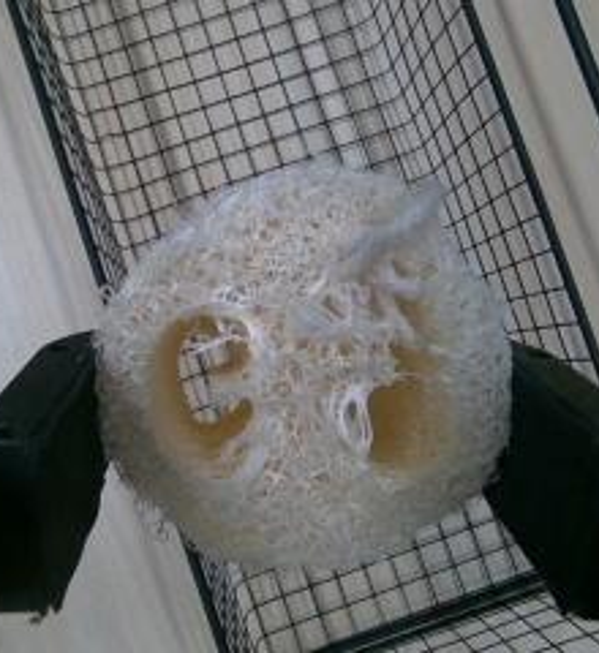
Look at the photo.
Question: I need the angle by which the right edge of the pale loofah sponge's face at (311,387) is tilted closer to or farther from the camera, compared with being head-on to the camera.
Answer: 5 degrees farther

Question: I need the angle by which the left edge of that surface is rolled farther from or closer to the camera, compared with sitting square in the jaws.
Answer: 3 degrees farther

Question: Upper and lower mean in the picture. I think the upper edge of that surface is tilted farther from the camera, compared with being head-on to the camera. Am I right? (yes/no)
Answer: No

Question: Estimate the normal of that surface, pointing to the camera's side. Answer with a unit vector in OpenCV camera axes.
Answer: x=0.06, y=0.13, z=-0.99

